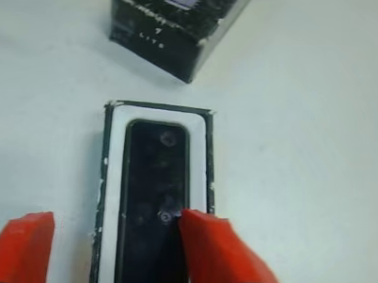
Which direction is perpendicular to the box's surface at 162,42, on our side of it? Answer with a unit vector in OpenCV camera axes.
(-0.46, 0.64, -0.62)

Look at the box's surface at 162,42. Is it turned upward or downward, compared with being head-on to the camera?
Down

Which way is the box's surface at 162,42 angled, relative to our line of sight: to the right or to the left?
Left

